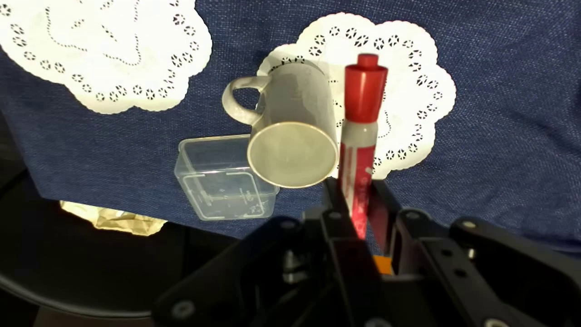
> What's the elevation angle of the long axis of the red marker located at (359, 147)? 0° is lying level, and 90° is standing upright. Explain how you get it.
Ends: lower (353, 237); upper (365, 54)
Axis, upper to lower (right, down, forward): (0.02, 0.92, 0.40)
Up: (-0.04, 0.70, -0.72)
Result: 21°.
